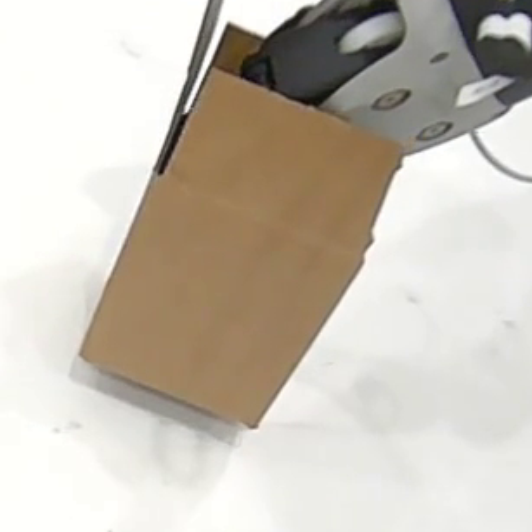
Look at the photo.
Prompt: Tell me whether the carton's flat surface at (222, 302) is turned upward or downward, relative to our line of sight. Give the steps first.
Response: Normal (right, down, forward): [-0.05, 0.47, -0.88]
Result: Downward.

